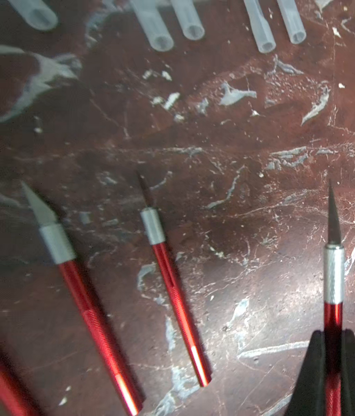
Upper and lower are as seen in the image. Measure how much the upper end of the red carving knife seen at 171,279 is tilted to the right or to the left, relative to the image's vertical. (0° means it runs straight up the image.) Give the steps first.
Ends: upper 136,174; lower 206,385
Result: 18° to the left.
